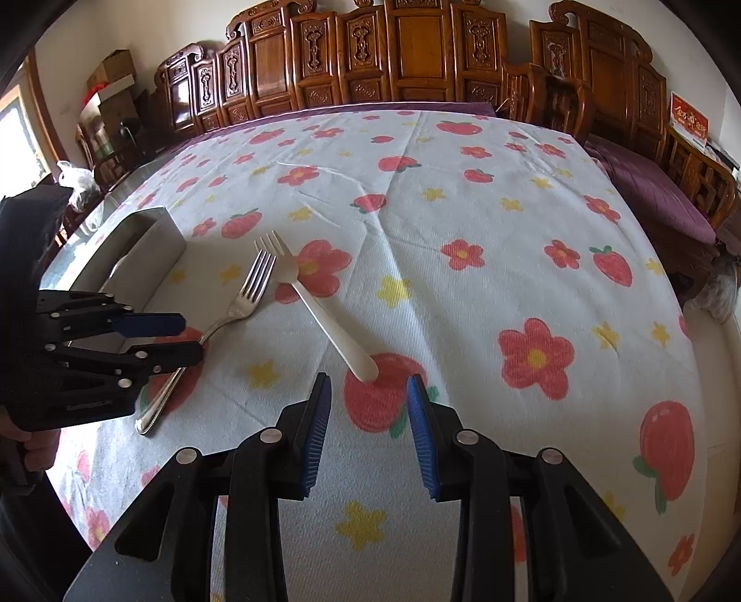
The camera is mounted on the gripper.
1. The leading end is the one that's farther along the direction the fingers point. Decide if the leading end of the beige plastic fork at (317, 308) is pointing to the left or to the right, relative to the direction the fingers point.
to the left
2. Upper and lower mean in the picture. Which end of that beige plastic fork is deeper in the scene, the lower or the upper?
the upper end
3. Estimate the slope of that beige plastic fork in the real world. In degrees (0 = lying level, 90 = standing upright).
2 degrees
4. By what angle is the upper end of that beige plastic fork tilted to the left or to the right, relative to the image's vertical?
36 degrees to the left
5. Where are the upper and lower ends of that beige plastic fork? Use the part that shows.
(264, 234) and (372, 381)
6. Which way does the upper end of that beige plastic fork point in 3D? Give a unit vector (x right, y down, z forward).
x=-0.57, y=-0.62, z=0.53
